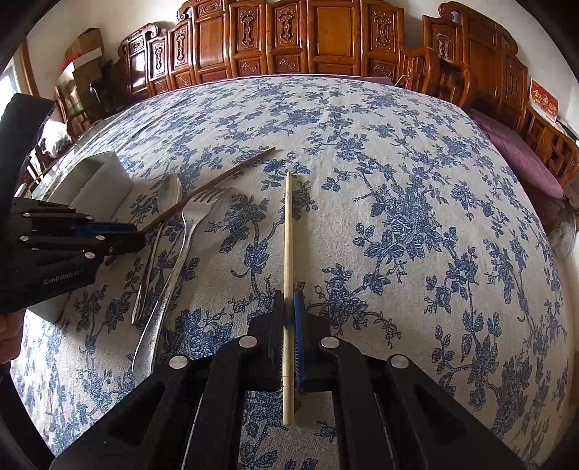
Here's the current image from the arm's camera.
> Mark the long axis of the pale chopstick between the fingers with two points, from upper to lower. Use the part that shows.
(288, 171) and (288, 425)
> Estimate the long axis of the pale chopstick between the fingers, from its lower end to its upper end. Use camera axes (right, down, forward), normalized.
x=0.00, y=-0.80, z=0.60
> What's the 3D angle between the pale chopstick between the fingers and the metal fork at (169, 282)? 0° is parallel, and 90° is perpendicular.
9°.
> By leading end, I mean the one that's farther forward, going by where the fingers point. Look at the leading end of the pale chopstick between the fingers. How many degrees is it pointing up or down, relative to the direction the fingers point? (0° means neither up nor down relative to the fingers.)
Up by 41°.
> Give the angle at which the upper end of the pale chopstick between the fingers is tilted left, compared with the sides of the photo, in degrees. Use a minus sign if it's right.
0
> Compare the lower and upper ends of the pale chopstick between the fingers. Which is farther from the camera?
The upper end.
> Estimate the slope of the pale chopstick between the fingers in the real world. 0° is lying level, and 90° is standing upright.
1°.
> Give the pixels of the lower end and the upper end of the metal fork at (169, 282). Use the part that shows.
(142, 384) and (212, 183)
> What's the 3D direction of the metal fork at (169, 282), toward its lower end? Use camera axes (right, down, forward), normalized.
x=-0.15, y=0.82, z=-0.55
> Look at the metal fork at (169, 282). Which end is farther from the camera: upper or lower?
The upper end.
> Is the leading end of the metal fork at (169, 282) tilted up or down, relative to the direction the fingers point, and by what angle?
Up by 44°.
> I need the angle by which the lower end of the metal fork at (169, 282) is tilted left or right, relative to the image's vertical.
Left by 19°.
